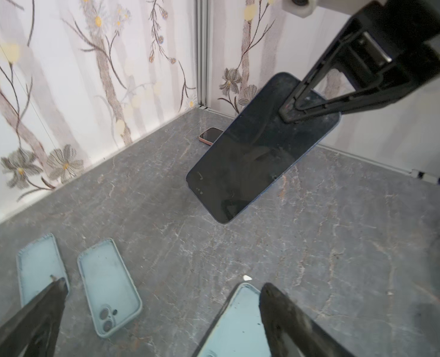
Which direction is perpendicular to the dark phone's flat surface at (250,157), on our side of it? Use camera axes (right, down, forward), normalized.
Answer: (-0.19, 0.02, -0.98)
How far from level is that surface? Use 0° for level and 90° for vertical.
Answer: 51°
